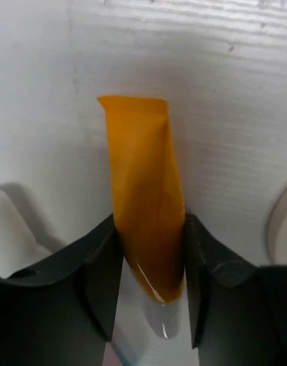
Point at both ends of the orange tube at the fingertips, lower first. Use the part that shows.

<161, 302> and <133, 92>

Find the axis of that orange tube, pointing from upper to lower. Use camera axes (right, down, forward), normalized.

x=0.13, y=0.94, z=0.32

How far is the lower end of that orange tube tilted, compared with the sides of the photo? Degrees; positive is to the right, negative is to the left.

8

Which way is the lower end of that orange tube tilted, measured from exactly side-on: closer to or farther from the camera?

farther

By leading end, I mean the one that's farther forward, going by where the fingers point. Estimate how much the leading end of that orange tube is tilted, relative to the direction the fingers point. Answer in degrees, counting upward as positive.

59

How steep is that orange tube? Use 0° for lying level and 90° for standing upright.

5°

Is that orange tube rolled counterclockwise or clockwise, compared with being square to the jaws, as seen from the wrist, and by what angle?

7° CCW

